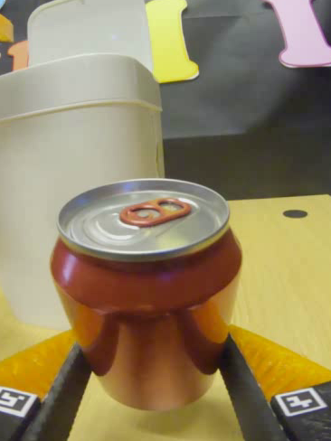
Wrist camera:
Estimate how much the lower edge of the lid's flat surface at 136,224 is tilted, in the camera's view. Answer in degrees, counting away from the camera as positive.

-55

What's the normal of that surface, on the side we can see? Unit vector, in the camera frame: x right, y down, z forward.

x=-0.03, y=-0.83, z=-0.56

